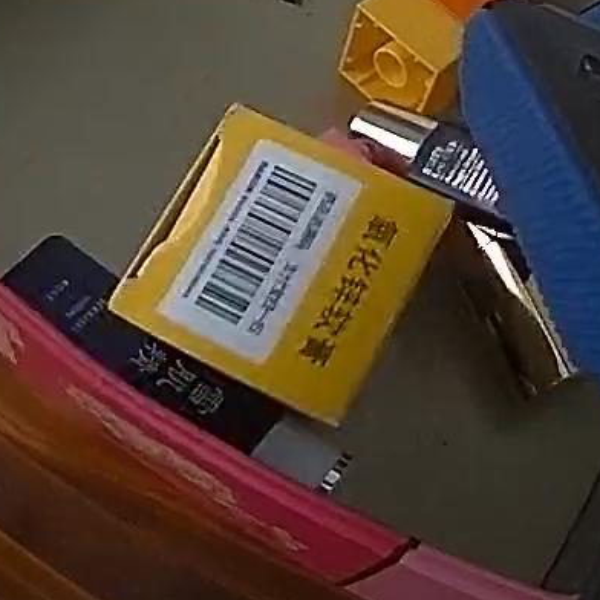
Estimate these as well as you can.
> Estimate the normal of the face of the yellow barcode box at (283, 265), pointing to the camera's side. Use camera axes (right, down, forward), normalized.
(0.15, -0.09, -0.98)
